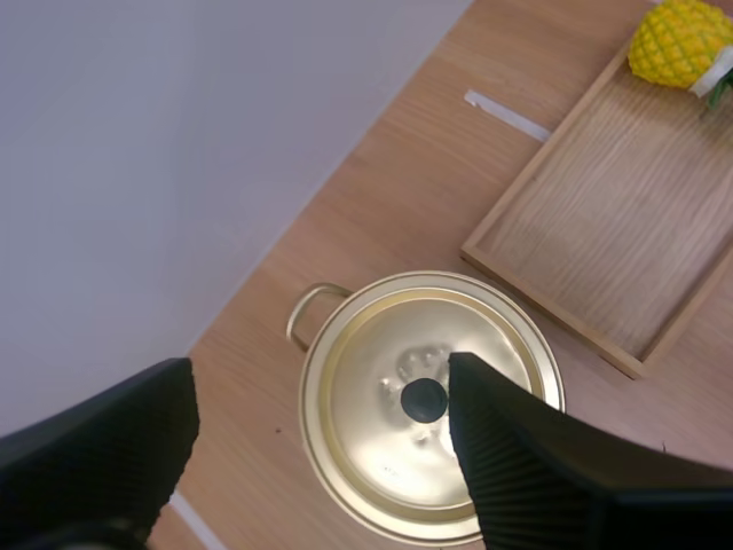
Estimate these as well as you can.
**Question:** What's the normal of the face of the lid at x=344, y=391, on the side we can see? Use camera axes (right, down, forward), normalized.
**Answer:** x=-0.24, y=-0.22, z=-0.95

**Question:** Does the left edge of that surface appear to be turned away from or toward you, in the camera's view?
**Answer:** Away from me.

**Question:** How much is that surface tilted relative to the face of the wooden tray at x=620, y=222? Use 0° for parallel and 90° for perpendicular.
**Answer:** 1 degree.

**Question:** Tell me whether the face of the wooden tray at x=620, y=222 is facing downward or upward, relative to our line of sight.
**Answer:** Upward.

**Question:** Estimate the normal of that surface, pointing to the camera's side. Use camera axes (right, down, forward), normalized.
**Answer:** x=-0.24, y=-0.23, z=-0.94

